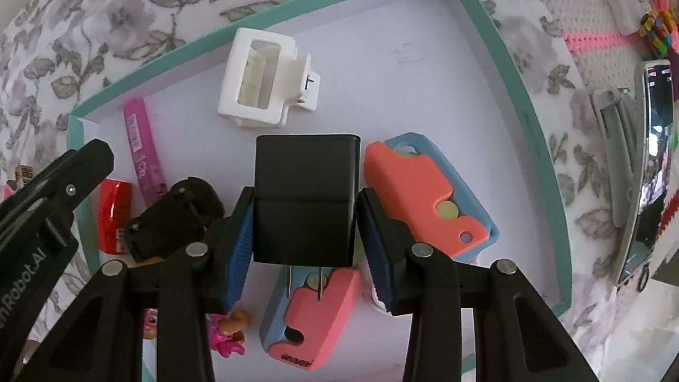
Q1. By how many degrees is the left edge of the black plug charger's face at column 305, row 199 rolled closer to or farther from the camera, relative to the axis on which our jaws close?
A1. 8 deg farther

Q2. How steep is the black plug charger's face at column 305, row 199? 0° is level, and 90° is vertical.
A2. 2 deg

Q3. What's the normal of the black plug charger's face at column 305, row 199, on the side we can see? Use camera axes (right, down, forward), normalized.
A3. (-0.03, -0.01, -1.00)

